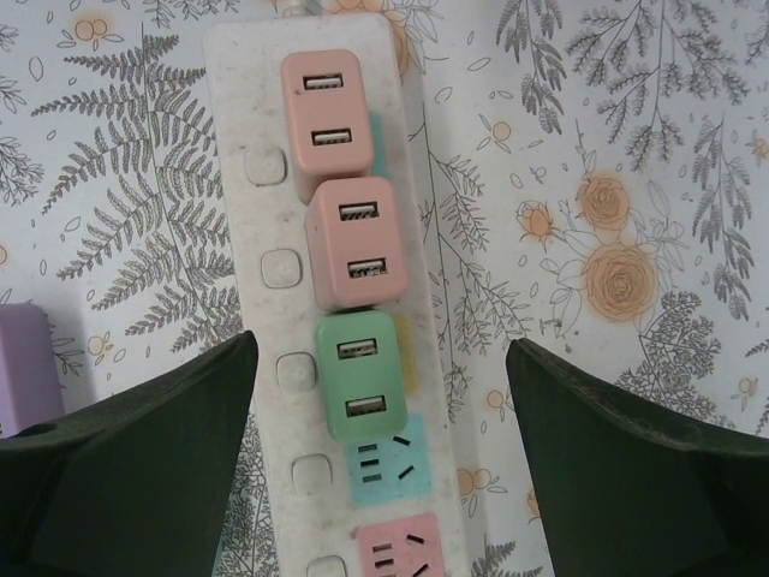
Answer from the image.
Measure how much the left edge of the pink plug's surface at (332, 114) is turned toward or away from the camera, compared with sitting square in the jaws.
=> toward the camera by 8 degrees
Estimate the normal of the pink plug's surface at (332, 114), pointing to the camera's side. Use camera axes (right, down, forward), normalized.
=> [0.14, -0.05, -0.99]
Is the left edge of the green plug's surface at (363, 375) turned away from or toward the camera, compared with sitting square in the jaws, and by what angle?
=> toward the camera by 7 degrees
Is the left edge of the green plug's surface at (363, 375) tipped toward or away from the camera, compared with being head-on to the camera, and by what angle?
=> toward the camera by 4 degrees
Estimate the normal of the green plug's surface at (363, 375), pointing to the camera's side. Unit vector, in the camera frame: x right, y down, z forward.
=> [0.12, -0.03, -0.99]
